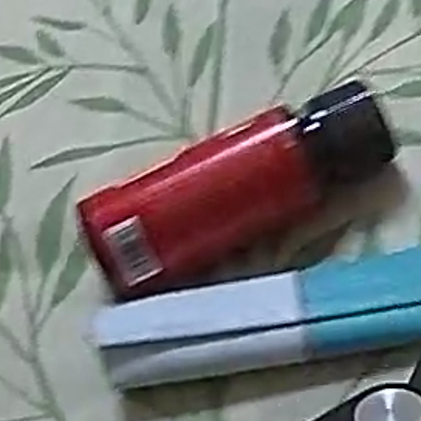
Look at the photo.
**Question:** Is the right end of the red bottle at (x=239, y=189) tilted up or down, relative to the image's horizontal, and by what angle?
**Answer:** 28° up

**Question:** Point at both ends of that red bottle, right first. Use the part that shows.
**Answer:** (x=383, y=114) and (x=98, y=265)

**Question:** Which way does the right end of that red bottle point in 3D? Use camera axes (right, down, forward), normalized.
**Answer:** (0.89, -0.46, -0.03)

